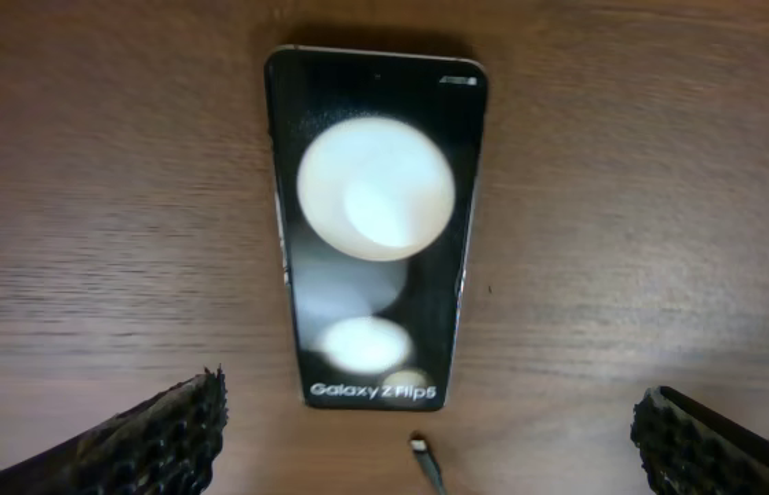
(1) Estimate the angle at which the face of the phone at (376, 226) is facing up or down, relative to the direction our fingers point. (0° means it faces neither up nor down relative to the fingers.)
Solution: 6° down
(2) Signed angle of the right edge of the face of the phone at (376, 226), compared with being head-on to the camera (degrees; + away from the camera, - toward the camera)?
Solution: -6
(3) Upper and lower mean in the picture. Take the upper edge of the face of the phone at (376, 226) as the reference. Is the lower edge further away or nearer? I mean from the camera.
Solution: further away
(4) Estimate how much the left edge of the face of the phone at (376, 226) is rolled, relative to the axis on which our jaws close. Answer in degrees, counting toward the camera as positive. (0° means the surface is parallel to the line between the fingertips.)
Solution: 2
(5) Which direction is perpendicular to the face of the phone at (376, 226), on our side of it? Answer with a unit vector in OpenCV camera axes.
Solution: [-0.07, 0.52, -0.85]
